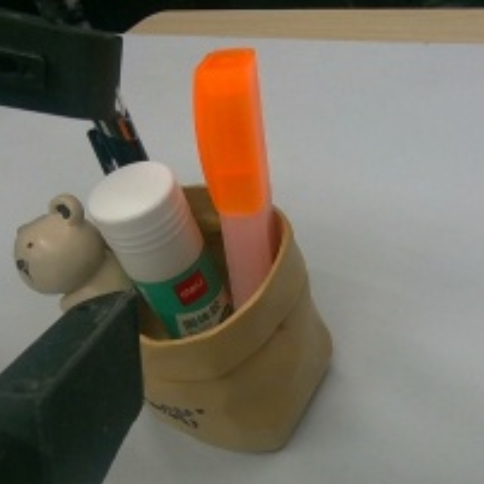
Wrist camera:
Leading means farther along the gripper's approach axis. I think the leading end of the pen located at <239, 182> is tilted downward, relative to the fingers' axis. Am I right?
yes
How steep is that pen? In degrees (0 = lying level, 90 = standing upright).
74 degrees
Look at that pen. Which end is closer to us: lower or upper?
upper
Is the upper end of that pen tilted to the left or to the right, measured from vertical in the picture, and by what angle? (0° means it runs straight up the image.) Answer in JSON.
{"direction": "left", "degrees": 10}
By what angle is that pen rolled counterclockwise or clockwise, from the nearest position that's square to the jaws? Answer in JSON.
{"direction": "CCW", "degrees": 8}
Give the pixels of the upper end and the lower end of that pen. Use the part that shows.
<215, 50> and <260, 303>
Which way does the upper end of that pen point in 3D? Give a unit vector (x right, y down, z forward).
x=-0.16, y=-0.87, z=-0.47
